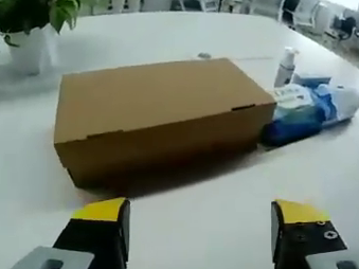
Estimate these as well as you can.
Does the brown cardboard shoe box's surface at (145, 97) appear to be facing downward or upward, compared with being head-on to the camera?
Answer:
Up.
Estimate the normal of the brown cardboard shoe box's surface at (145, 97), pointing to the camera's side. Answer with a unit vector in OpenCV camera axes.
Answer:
[0.06, -0.72, -0.69]
